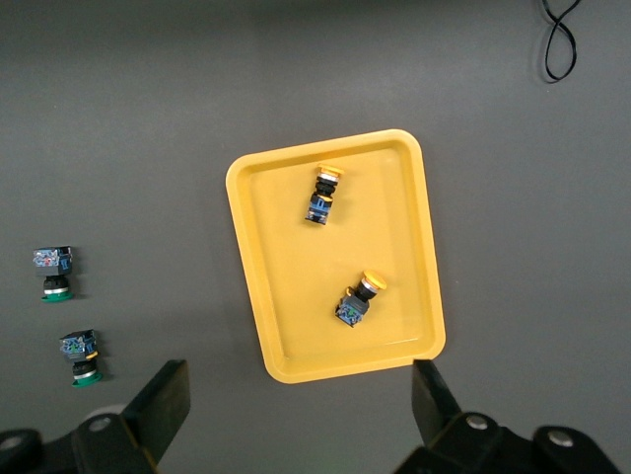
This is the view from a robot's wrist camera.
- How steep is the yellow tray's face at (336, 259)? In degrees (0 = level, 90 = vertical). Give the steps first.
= Normal (right, down, forward): x=-0.03, y=0.16, z=-0.99
Up: x=-0.03, y=0.16, z=-0.99
Result: 0 degrees
